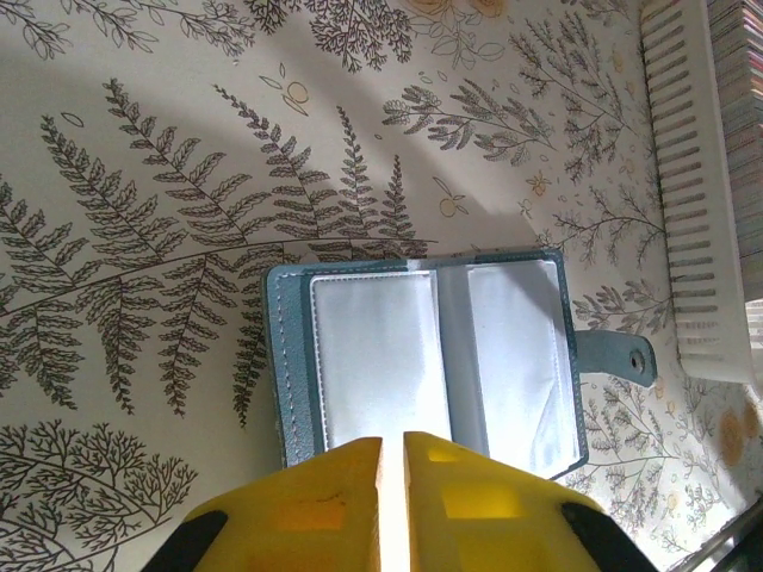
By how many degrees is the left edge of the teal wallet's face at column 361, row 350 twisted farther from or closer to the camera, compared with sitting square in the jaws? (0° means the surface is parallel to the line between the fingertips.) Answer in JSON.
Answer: {"direction": "closer", "degrees": 41}
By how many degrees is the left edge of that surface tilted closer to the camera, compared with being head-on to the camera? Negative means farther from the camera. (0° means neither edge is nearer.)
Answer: 37
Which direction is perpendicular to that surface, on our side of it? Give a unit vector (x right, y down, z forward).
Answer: [0.64, -0.06, -0.77]
